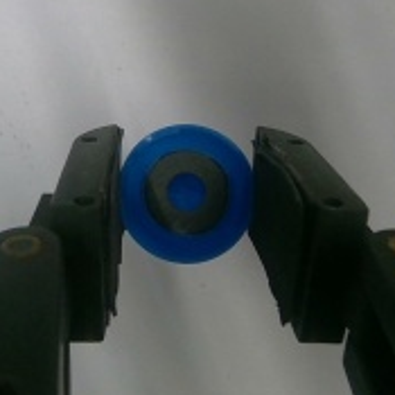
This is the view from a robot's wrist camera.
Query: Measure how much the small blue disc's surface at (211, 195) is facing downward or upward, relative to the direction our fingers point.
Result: Upward by 15 deg.
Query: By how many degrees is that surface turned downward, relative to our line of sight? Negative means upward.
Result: 7
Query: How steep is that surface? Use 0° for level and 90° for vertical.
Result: 4 deg.
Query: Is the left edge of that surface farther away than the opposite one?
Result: No.
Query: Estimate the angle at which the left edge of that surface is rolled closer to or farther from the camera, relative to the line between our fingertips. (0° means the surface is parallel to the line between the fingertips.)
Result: Closer to the camera by 4 deg.
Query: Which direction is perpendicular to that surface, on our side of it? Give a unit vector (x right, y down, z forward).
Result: x=0.18, y=0.13, z=-0.98
